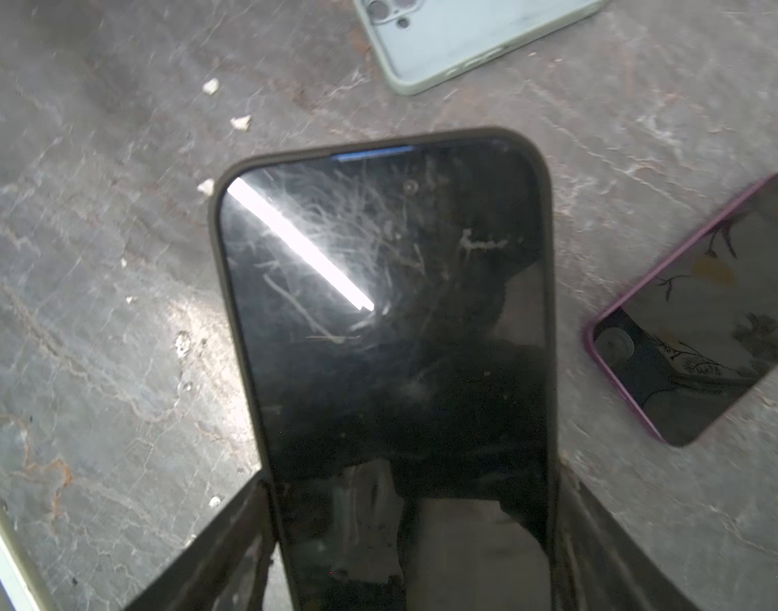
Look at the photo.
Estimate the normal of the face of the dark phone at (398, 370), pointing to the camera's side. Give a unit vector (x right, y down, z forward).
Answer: (-0.07, 0.20, -0.98)
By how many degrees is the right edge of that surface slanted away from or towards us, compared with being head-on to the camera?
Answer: 2° towards.
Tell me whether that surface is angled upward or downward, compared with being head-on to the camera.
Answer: Down.
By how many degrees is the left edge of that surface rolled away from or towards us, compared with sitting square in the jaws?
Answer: 1° away.
